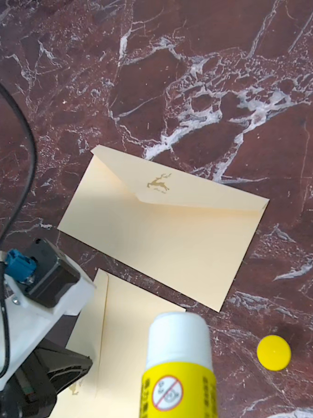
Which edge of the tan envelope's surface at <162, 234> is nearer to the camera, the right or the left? the right edge
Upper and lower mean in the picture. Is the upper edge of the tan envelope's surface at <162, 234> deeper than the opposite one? yes
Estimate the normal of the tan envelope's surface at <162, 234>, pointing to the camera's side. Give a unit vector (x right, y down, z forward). [-0.40, -0.40, -0.82]
